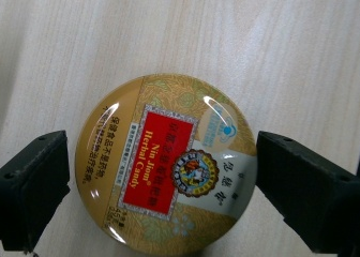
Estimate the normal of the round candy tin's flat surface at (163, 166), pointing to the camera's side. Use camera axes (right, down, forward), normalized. [0.16, 0.01, -0.99]
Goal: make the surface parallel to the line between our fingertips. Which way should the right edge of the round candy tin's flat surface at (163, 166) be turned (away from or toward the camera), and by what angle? turn it away from the camera by 1°
